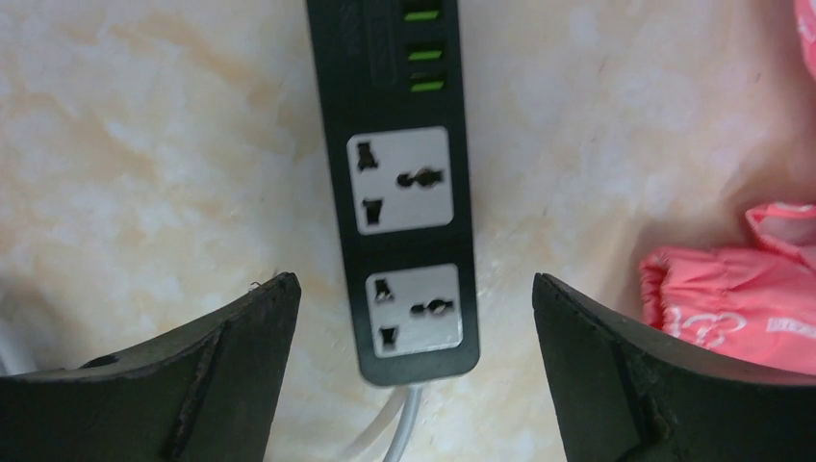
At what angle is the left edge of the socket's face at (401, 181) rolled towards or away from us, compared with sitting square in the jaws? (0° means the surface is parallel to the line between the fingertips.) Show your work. Normal (right, down, forward): [0.08, 0.24, -0.97]
Line between the fingertips: [1.00, 0.00, -0.02]
Result: 6 degrees towards.
